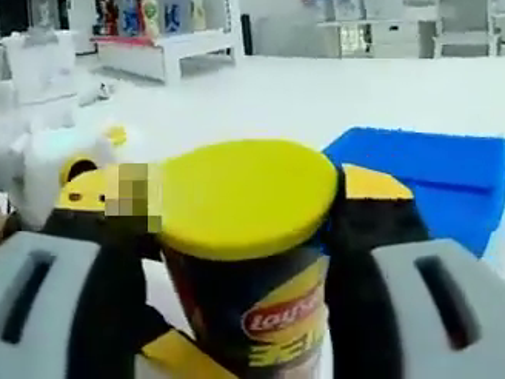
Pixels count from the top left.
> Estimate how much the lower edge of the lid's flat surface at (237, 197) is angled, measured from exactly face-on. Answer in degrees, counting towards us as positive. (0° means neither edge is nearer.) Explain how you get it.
Normal (right, down, forward): x=0.00, y=-0.77, z=-0.64
Result: 48
